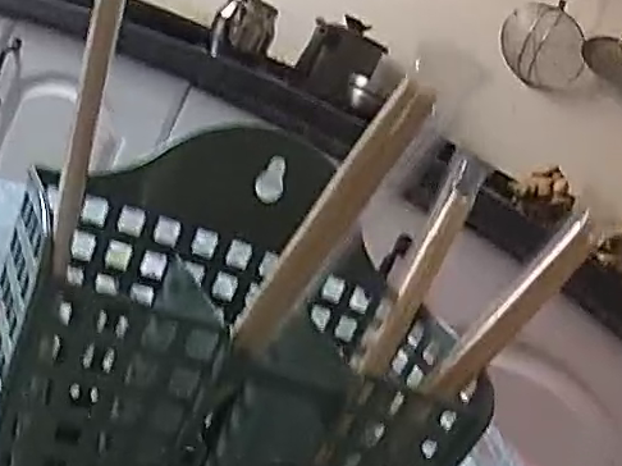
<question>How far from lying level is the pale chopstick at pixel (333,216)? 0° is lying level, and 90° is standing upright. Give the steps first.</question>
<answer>Ends: lower (243,350); upper (422,84)
Axis, upper to lower (right, down, forward): (-0.46, 0.71, 0.54)
Up: (0.45, -0.87, -0.17)
Result: 67°</answer>
